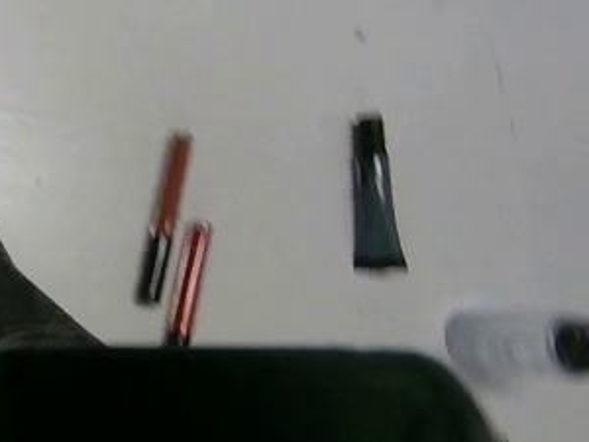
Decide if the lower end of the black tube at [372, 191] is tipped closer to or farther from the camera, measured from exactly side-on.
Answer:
Closer
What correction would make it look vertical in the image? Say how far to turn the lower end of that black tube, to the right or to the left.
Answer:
Turn it left by 5°
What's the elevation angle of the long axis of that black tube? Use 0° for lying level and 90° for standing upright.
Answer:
0°
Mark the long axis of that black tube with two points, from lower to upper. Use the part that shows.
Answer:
[378, 270] and [366, 115]
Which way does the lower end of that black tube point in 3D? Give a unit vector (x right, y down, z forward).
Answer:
(0.03, 0.99, -0.11)
